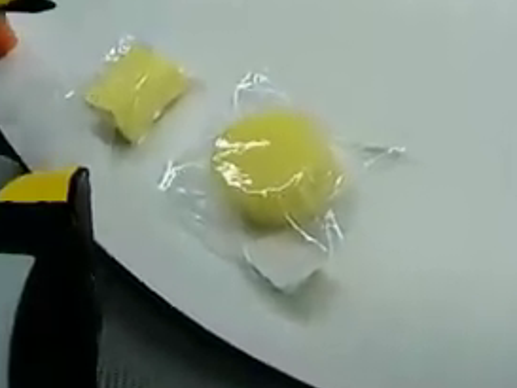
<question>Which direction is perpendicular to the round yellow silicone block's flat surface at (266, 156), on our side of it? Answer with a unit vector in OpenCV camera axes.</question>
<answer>(-0.43, -0.43, -0.80)</answer>
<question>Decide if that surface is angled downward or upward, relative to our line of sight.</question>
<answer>Upward</answer>
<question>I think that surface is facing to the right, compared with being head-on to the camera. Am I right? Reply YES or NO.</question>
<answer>NO</answer>
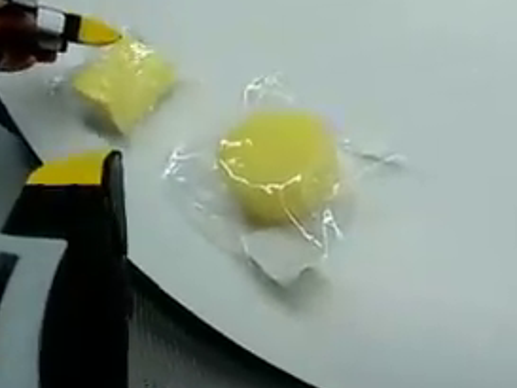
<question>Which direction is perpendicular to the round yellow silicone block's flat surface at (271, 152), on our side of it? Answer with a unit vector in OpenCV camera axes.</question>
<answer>(-0.35, -0.50, -0.79)</answer>
